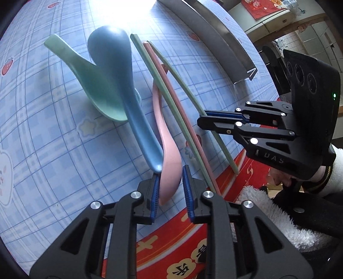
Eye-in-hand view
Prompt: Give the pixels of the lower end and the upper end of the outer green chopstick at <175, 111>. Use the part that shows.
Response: <214, 192> and <132, 33>

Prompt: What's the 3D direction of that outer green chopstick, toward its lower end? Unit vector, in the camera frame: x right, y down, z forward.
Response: (0.46, 0.86, 0.23)

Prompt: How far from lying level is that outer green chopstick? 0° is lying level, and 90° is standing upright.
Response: 5 degrees

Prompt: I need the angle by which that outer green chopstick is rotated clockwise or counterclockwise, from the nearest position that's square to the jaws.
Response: Counterclockwise by 28 degrees

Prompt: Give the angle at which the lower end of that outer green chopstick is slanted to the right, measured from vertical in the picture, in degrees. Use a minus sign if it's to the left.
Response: 27

